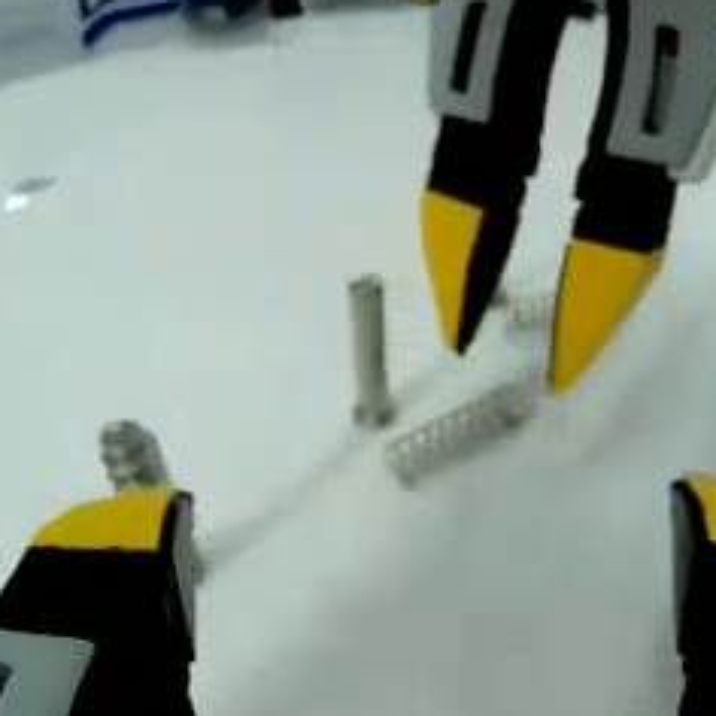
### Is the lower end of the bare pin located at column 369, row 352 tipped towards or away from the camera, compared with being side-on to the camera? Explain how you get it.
Ends: lower column 375, row 429; upper column 365, row 274
Axis, upper to lower (right, down, forward): [0.06, 0.80, 0.60]
Result: away from the camera

